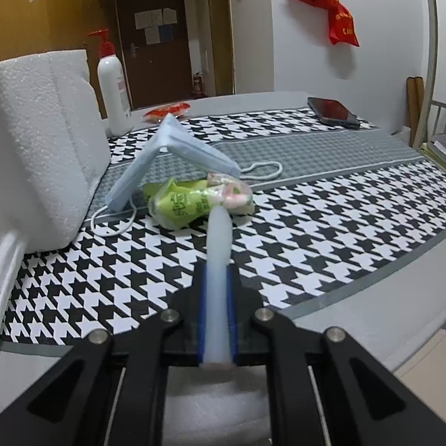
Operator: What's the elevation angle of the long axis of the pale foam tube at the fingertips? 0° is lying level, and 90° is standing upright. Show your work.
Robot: Ends: upper (219, 206); lower (215, 365)
Axis, lower to upper (right, down, forward): (0.00, -0.59, 0.81)
Up: (-0.05, -0.72, -0.69)
Result: 8 degrees.
